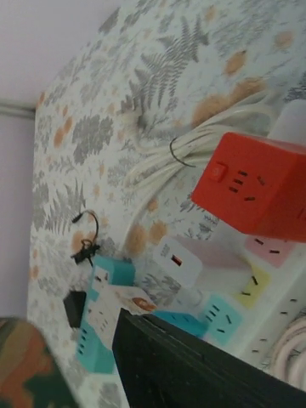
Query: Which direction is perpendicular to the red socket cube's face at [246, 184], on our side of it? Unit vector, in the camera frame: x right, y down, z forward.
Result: [-0.76, -0.14, -0.64]
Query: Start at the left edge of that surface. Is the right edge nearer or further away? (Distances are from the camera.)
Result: nearer
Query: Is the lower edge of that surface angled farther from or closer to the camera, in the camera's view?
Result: closer
